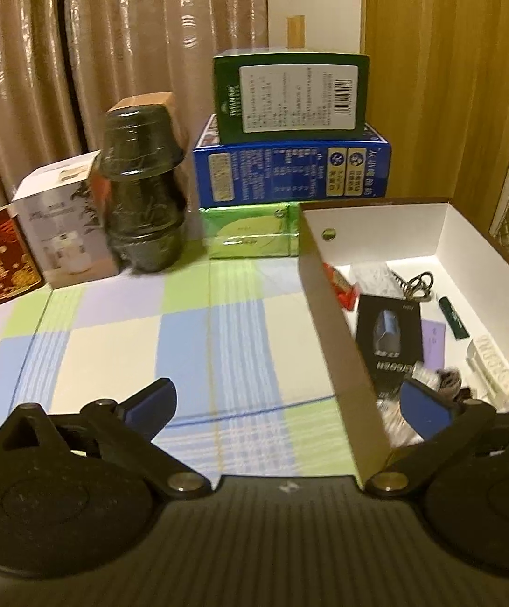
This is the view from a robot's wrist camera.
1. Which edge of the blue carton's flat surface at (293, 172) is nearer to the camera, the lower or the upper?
upper
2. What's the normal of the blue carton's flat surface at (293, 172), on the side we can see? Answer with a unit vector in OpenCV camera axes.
x=0.02, y=0.69, z=-0.72
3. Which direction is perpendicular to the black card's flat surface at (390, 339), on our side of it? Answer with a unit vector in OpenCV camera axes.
x=-0.07, y=-0.72, z=-0.69
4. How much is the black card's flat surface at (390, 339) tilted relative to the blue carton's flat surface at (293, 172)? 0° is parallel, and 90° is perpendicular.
90 deg
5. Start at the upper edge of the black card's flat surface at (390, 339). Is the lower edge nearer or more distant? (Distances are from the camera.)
nearer
